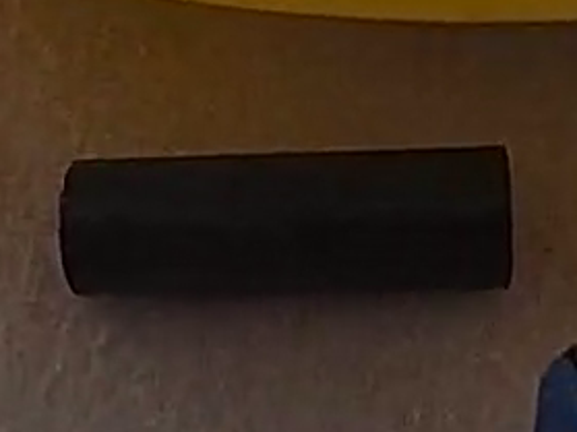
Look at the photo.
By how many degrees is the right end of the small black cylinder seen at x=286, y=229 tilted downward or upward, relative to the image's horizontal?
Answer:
1° upward.
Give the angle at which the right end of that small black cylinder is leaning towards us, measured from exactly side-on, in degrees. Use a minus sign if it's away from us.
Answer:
8
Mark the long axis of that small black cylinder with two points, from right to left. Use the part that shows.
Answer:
x=513, y=223 and x=58, y=230
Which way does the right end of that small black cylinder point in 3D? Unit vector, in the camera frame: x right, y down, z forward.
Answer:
(0.99, -0.02, -0.13)
